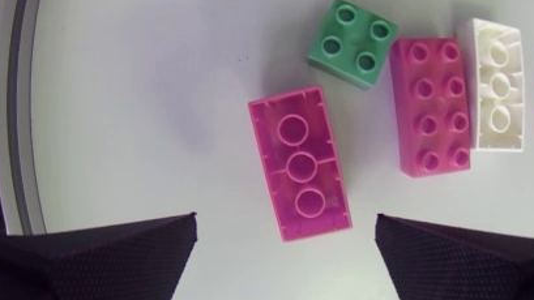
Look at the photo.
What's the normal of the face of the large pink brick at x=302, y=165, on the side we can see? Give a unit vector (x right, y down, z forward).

x=-0.11, y=0.08, z=-0.99

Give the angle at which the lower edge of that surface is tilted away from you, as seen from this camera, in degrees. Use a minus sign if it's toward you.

7

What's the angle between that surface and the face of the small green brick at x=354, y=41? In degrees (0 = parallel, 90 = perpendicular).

1 degree

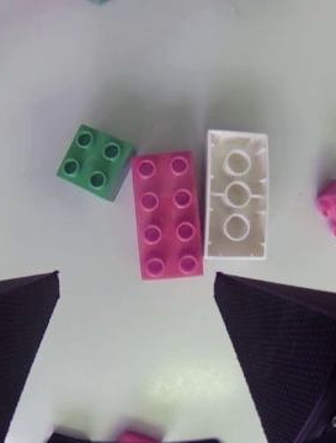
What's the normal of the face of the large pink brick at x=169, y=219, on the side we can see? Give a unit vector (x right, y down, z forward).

x=0.01, y=-0.02, z=-1.00

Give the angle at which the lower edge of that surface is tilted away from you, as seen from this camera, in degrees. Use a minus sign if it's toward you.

-1

